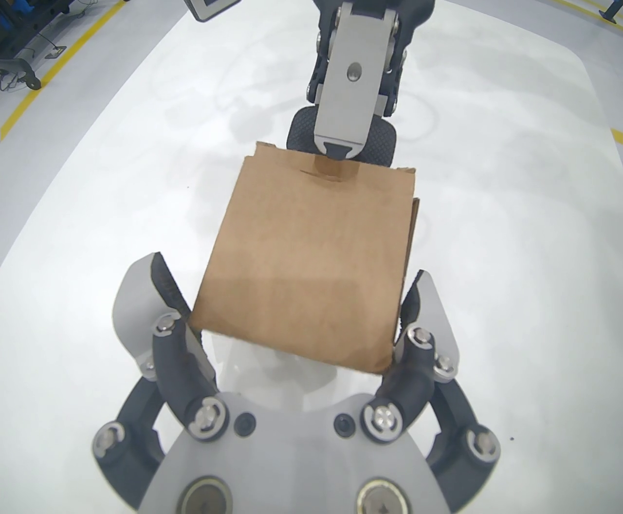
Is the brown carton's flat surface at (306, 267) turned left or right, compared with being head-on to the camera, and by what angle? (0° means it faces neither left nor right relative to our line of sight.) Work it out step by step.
Normal (right, down, forward): [0.07, -0.35, -0.93]
Result: 3 degrees right

